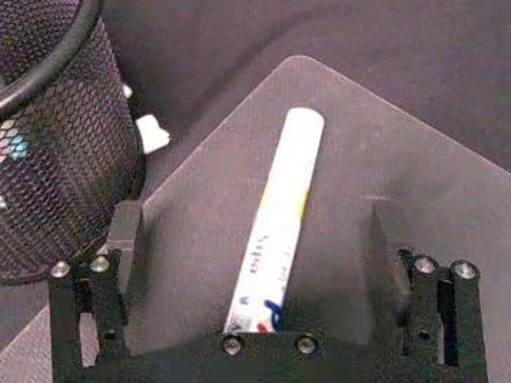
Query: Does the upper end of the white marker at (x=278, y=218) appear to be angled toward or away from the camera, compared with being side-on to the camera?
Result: Away
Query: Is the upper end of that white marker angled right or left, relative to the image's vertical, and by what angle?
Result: Right by 14 deg
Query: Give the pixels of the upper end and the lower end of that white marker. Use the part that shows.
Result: (x=306, y=108) and (x=247, y=339)
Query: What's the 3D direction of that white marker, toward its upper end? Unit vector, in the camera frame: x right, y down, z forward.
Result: x=0.26, y=-0.85, z=0.46
